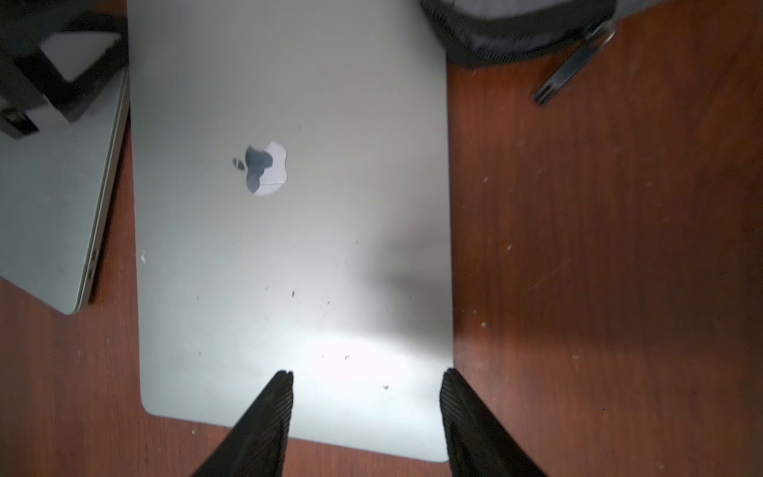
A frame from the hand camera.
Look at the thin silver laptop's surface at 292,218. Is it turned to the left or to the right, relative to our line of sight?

left

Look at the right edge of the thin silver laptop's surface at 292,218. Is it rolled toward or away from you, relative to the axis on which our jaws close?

toward

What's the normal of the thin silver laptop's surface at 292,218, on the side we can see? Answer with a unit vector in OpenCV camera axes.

(-0.23, 0.04, -0.97)

